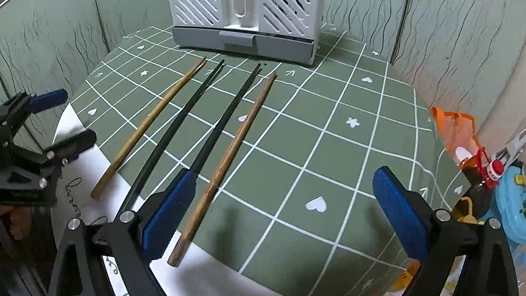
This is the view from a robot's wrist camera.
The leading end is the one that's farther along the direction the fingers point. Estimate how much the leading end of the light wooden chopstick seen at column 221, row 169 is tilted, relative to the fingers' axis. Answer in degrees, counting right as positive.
19
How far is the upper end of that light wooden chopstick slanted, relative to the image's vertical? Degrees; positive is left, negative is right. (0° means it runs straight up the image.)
-28
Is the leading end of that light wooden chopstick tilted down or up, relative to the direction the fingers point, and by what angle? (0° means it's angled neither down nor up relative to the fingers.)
29° up
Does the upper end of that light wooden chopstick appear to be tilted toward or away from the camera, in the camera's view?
away
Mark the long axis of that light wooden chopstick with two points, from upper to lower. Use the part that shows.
column 276, row 73 and column 172, row 266
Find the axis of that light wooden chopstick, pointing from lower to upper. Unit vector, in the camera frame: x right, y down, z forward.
[0.35, -0.77, 0.54]
